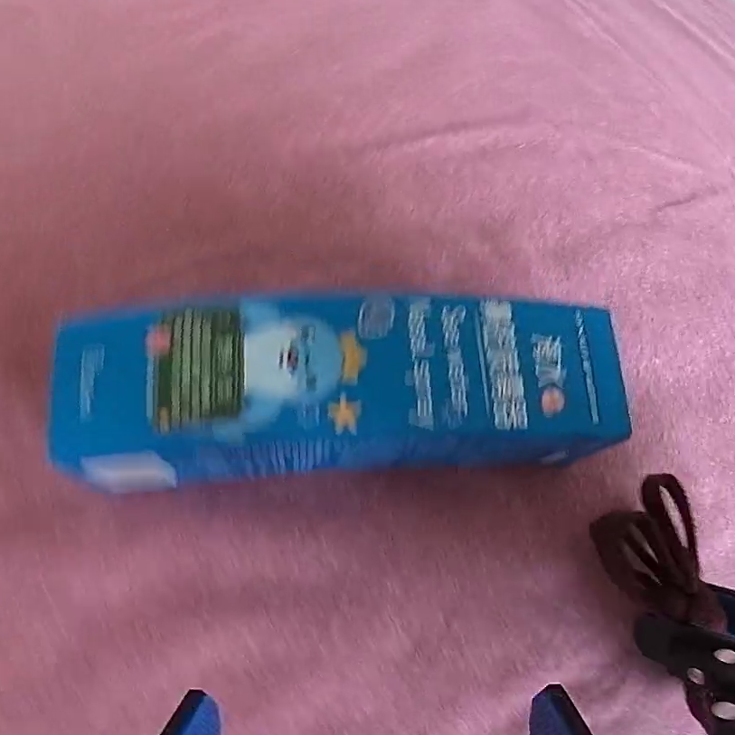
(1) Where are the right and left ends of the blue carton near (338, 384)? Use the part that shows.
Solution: (632, 390) and (46, 412)
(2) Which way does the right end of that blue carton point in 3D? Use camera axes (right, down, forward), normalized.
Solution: [0.99, -0.02, 0.14]
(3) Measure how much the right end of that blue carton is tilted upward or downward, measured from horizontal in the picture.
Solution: Up by 2 degrees.
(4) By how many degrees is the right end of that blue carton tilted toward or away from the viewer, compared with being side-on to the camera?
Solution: Away by 7 degrees.
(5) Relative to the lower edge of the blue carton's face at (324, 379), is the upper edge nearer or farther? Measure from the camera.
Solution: Farther.
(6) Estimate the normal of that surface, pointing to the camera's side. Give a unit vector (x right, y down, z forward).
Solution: [0.13, -0.36, -0.93]
